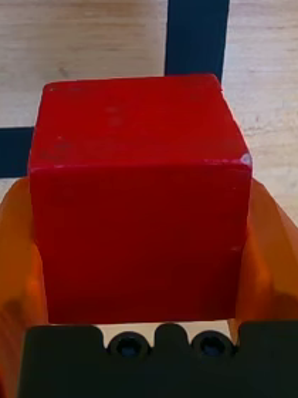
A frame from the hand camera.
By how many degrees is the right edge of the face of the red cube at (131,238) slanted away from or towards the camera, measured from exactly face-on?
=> Away by 2°.
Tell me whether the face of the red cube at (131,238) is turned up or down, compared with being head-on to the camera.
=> Down.
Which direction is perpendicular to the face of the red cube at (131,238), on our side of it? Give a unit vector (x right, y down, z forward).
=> x=0.06, y=0.58, z=-0.81
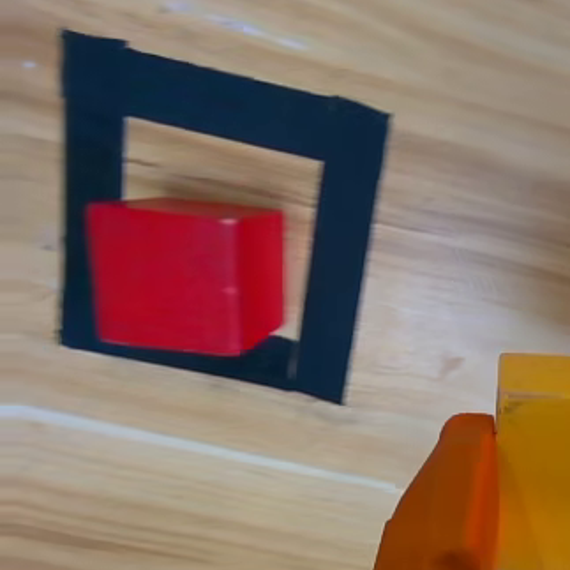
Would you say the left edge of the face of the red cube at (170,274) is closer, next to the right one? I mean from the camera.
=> No.
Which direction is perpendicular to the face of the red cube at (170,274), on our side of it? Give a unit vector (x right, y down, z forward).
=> x=-0.31, y=0.23, z=-0.92
